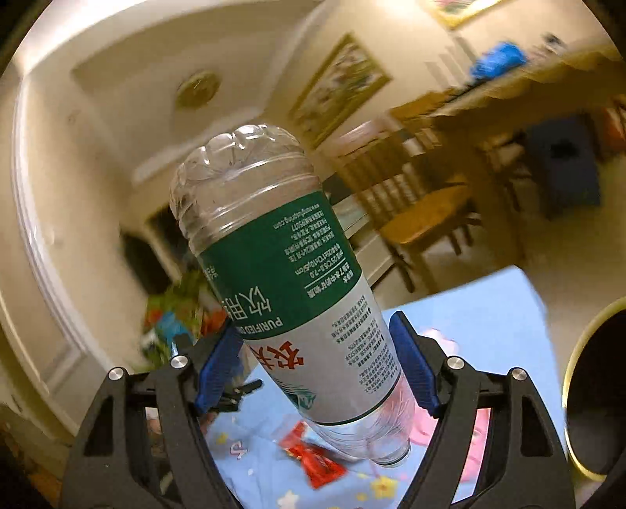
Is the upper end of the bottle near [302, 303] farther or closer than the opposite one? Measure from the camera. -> Closer.
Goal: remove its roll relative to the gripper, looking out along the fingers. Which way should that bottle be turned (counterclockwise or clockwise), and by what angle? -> Turn it 27 deg CW.
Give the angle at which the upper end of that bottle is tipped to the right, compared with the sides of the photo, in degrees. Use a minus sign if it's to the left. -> -29
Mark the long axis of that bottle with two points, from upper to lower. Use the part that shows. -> [218, 135] and [400, 460]
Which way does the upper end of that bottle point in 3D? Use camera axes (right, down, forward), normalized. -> [-0.45, -0.88, -0.17]
